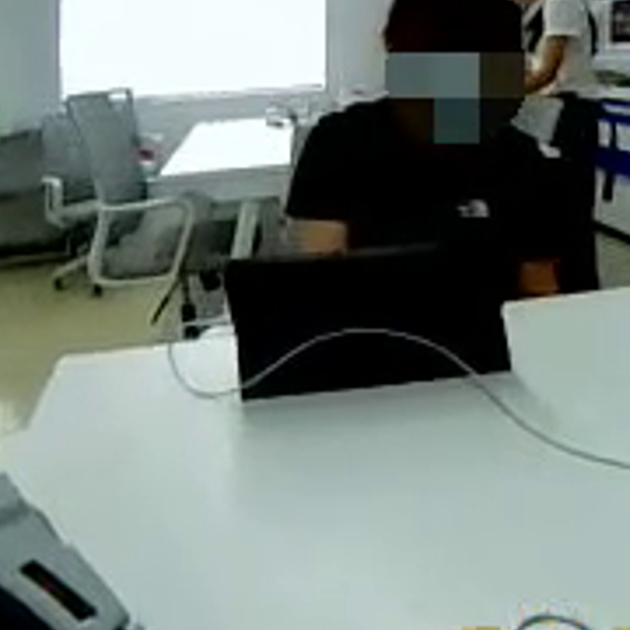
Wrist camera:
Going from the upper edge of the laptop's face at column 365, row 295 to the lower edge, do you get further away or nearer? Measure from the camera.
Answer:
further away
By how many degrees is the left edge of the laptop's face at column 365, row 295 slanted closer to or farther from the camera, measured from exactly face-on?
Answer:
closer by 5 degrees
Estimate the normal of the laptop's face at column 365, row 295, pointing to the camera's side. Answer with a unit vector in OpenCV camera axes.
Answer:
[0.02, 0.51, -0.86]
